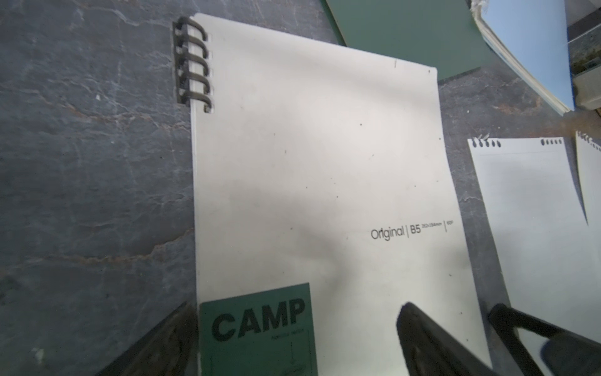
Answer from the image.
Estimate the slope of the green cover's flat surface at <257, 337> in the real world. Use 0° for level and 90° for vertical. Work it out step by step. Normal (right, down, forward): [0.29, -0.25, -0.92]
Up: [0.35, -0.19, -0.92]
Result: 5°
